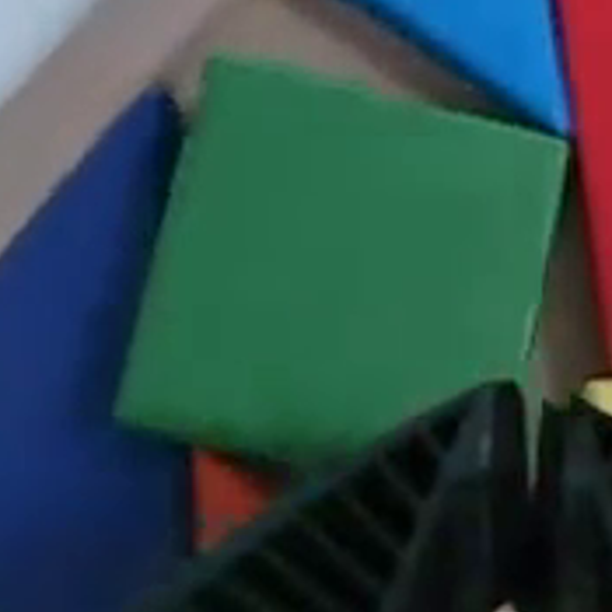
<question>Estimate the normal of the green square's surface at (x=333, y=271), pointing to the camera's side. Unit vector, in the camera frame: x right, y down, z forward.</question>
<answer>x=-0.17, y=-0.13, z=-0.98</answer>
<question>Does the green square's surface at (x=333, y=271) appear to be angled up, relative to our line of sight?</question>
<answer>yes</answer>
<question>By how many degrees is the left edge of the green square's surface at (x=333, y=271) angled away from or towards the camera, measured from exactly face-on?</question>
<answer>9 degrees away from the camera</answer>
